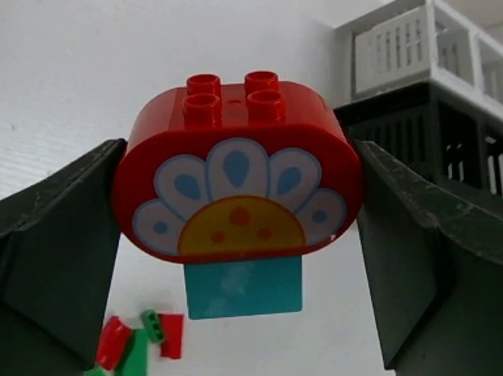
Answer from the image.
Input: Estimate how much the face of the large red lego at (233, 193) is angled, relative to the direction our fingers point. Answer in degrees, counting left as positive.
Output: -4
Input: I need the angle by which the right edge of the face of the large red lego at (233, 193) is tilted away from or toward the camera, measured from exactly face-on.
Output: 1° away
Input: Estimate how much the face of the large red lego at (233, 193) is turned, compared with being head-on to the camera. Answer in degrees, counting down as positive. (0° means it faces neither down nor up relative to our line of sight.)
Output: 32
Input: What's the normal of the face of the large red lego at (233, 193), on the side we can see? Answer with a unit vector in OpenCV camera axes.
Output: [0.05, 0.51, -0.86]
